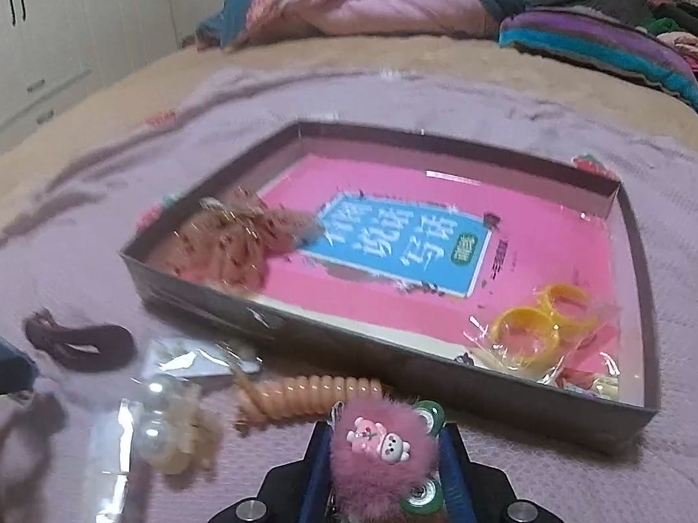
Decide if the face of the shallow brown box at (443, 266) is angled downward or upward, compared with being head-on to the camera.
upward
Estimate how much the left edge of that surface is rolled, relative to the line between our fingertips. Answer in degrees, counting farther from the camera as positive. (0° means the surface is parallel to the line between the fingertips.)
1
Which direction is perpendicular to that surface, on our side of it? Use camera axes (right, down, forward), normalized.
(-0.07, -0.77, -0.63)
